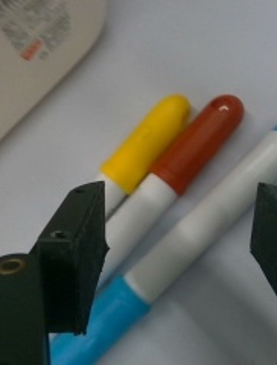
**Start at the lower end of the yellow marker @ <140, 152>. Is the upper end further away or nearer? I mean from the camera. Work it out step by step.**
Ends: upper <183, 96>; lower <97, 207>
Axis, lower to upper (right, down, forward): [0.61, -0.79, 0.11]
Result: further away

